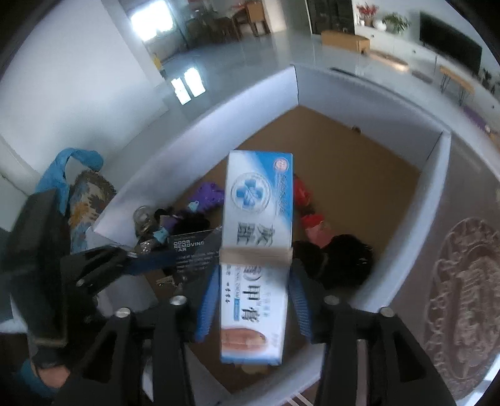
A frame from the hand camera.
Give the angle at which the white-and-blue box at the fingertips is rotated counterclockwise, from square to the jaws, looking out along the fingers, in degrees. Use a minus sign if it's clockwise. -3
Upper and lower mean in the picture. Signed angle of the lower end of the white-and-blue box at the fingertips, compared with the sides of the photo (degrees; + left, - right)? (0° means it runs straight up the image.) 2
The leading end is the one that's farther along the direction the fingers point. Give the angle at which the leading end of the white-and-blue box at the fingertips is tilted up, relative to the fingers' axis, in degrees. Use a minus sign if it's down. 63
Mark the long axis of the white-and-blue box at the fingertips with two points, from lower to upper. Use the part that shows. (251, 364) and (260, 151)
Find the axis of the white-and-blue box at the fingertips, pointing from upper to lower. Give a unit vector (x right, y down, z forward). x=-0.05, y=0.96, z=-0.26
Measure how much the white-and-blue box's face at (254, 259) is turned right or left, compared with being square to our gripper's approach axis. 0 degrees.
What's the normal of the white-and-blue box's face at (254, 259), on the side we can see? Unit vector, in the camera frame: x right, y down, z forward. x=-0.01, y=-0.26, z=-0.96
